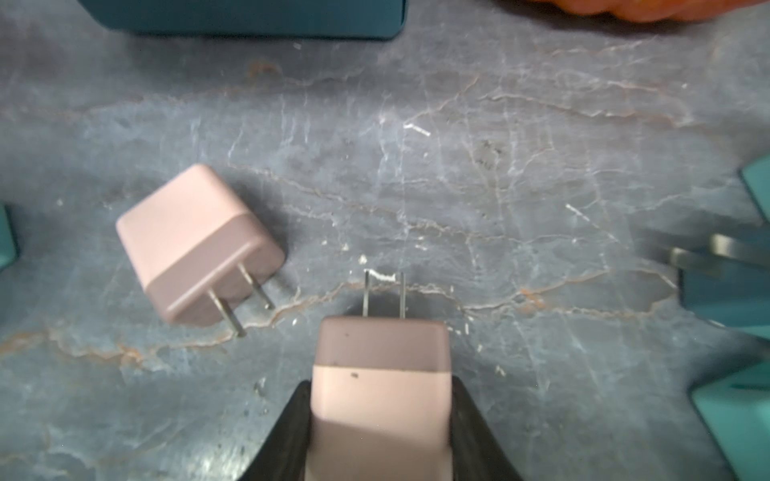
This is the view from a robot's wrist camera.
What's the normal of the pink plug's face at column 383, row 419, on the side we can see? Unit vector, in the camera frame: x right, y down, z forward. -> [0.00, -0.23, -0.97]
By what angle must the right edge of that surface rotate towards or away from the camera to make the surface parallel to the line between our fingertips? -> Turn it away from the camera by 1°.
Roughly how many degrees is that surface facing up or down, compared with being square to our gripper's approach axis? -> Up by 40°.
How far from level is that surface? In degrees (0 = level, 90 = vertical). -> 7°.
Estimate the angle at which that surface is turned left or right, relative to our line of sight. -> 0°.
